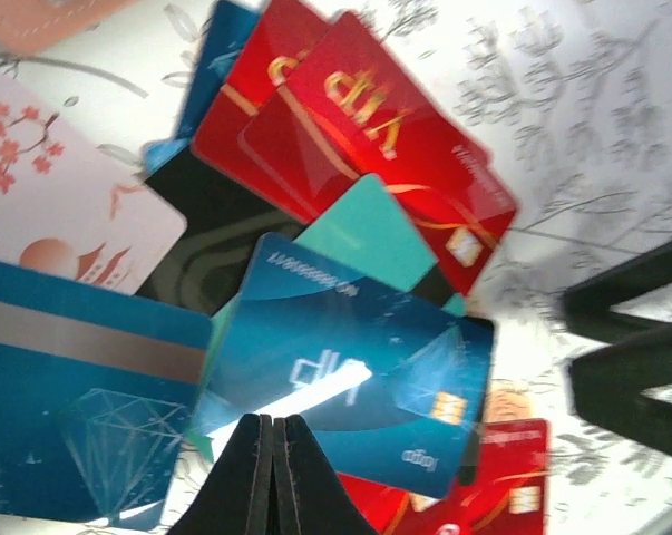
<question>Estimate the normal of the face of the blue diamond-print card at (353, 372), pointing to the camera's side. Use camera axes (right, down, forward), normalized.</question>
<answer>(0.47, 0.02, -0.88)</answer>
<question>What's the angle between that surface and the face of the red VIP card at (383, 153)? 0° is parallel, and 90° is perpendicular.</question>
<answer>3 deg.</answer>
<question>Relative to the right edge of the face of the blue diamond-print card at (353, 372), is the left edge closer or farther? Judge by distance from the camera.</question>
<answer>Closer.</answer>
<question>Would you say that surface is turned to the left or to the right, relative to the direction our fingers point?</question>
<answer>Right.</answer>
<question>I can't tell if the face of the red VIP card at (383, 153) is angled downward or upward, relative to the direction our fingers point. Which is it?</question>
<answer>Up.</answer>
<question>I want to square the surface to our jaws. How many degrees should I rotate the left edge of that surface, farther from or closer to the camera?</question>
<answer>Turn it 22 deg farther from the camera.</answer>
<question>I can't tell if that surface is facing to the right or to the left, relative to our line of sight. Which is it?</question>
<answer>Right.</answer>
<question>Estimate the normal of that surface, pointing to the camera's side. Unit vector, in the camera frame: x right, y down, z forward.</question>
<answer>(0.49, -0.02, -0.87)</answer>
